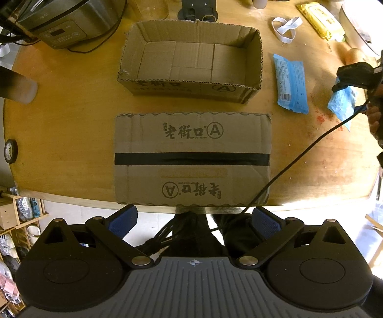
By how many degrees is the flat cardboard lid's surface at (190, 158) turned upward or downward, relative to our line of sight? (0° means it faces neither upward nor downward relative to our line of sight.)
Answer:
downward by 1 deg
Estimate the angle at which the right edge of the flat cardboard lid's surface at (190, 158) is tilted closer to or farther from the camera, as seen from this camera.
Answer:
closer to the camera by 2 deg
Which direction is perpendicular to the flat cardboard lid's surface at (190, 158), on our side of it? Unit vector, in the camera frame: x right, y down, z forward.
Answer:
x=-0.03, y=0.02, z=-1.00
